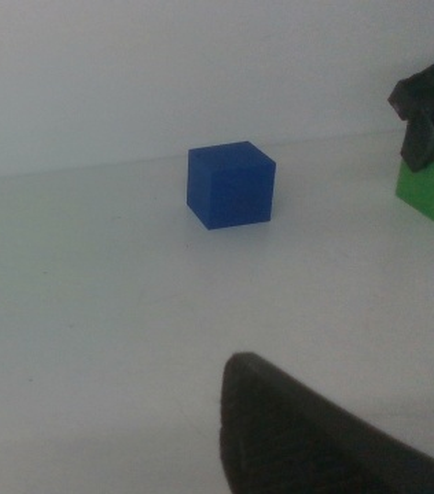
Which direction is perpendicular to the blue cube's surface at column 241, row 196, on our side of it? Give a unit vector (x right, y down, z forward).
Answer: (0.31, 0.53, -0.79)
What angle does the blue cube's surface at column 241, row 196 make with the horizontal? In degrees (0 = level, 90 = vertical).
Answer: 87°
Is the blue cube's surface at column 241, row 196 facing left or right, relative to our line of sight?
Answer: Right
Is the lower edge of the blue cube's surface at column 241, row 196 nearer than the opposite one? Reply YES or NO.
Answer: NO
